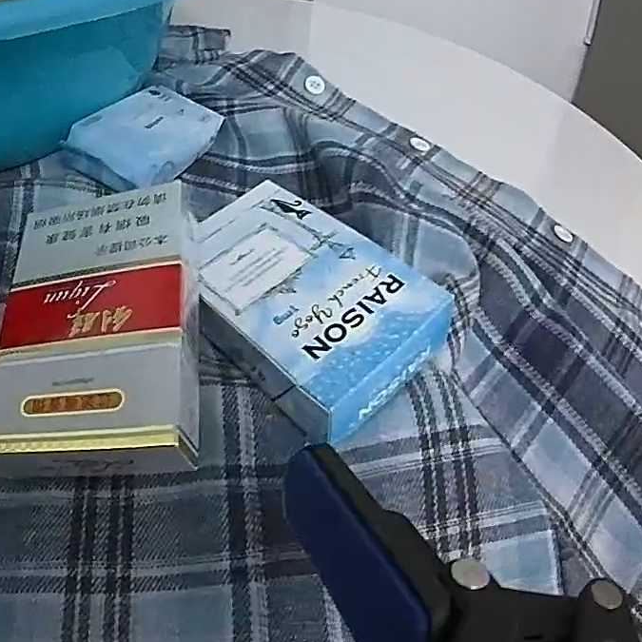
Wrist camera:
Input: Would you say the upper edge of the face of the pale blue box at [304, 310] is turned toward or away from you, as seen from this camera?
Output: Away.
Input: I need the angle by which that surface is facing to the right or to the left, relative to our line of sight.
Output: 0°.
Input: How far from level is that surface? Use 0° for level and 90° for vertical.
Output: 13°.
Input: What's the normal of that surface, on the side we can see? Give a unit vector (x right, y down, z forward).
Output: [0.02, -0.65, -0.76]
